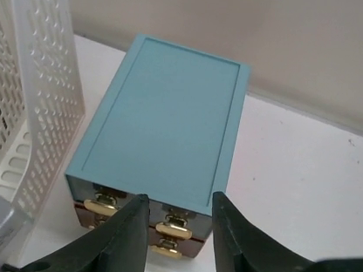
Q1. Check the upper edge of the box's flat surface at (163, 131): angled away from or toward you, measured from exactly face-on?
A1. away from me

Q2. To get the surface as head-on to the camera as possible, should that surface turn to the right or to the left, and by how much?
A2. turn it 6° to the left

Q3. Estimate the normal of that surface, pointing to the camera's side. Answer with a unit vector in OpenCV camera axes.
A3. (0.13, -0.56, -0.81)

